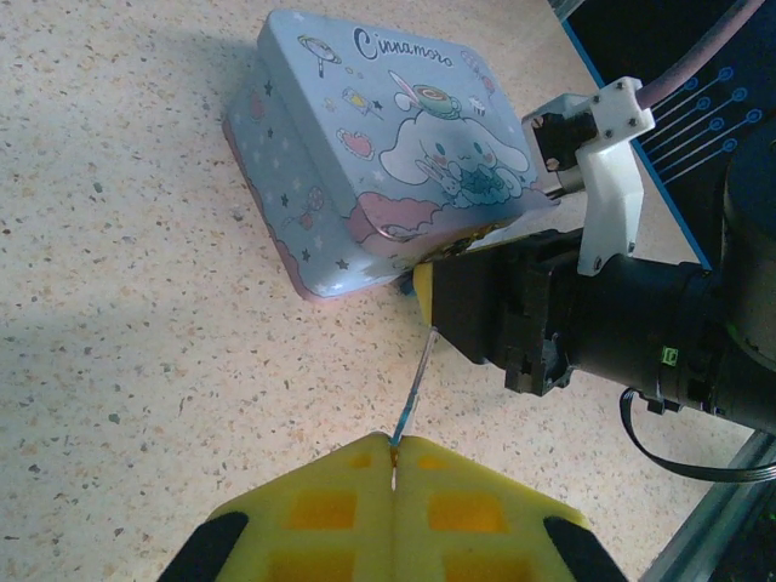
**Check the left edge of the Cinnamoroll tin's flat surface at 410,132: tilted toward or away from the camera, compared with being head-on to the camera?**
Toward the camera

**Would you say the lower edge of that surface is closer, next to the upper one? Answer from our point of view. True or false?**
True

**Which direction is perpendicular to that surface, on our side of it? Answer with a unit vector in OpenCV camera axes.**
x=0.55, y=-0.41, z=-0.73

